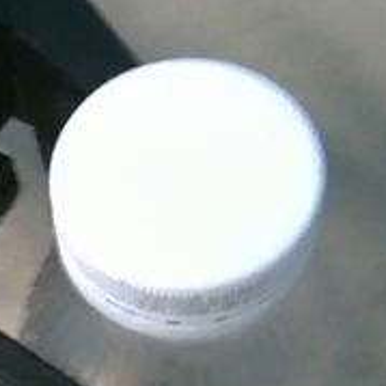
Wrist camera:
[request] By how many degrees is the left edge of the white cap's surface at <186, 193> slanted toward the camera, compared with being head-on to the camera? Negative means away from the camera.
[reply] 1
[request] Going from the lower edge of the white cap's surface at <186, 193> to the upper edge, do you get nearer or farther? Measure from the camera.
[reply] farther
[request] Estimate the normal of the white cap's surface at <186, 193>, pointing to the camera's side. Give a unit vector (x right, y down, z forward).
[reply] x=0.02, y=-0.45, z=-0.89
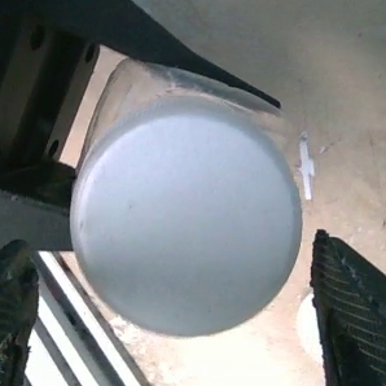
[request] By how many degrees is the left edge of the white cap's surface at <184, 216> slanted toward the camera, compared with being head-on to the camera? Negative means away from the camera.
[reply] 3
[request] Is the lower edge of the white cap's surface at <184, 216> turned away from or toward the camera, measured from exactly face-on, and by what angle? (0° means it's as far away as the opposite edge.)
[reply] 17 deg away
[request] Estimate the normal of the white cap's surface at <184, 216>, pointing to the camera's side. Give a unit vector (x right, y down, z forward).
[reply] x=0.06, y=0.25, z=-0.97
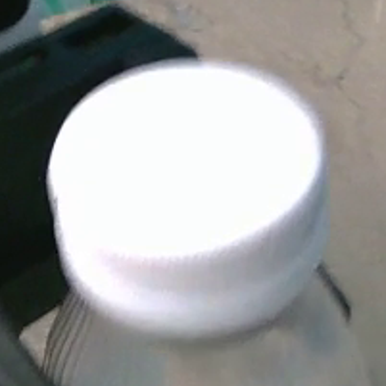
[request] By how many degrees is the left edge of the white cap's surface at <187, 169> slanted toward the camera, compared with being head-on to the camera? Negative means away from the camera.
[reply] -4
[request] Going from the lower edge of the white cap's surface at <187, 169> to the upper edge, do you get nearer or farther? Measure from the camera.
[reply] farther
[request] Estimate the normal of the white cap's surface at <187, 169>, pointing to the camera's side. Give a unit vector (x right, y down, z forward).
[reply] x=-0.05, y=-0.67, z=-0.74
